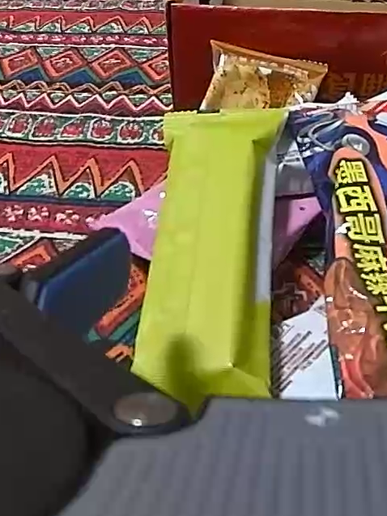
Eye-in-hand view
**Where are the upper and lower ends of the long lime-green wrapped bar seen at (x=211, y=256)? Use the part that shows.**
(x=231, y=100) and (x=196, y=411)

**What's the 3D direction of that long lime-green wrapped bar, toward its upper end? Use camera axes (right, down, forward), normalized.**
[0.12, -0.82, 0.57]

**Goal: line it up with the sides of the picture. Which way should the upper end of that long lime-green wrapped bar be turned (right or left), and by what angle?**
turn it 6 degrees left

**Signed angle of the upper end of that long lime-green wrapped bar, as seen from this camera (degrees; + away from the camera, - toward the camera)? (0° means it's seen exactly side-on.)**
38

